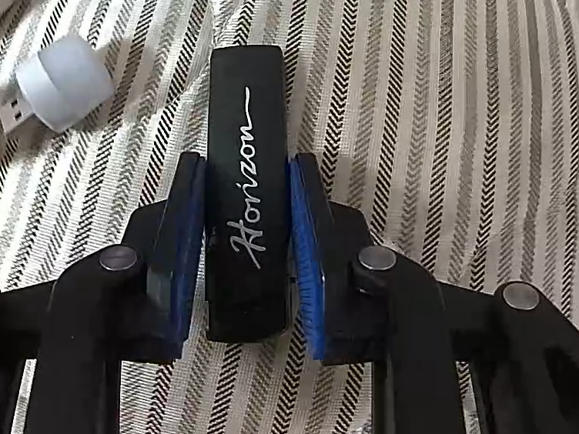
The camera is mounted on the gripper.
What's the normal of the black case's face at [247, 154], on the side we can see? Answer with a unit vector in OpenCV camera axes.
(0.05, -0.13, -0.99)
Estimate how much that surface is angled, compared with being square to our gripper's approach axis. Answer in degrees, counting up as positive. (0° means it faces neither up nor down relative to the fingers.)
43
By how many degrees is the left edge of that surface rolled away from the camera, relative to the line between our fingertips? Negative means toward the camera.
2
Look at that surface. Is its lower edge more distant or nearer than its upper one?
nearer
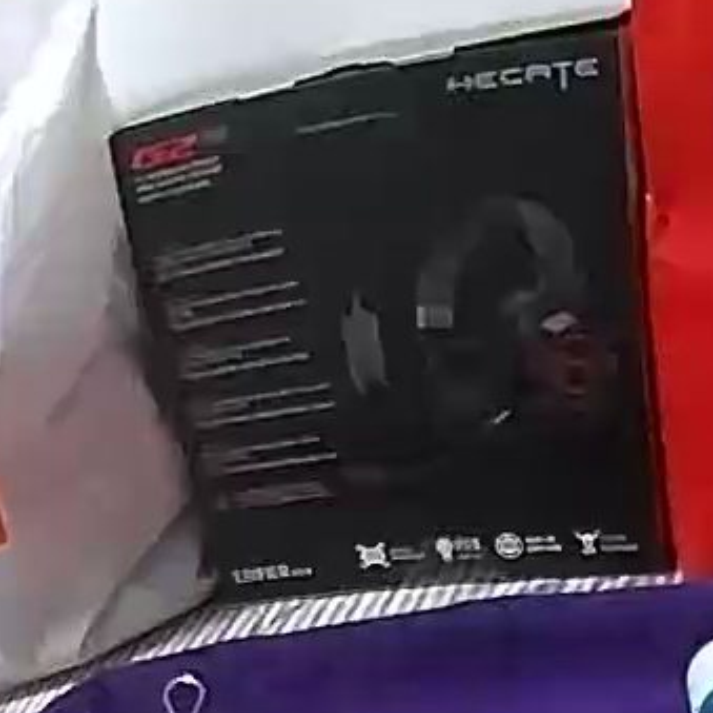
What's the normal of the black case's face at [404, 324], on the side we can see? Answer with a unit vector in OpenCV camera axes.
(-0.36, 0.35, -0.87)
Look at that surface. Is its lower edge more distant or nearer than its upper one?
more distant
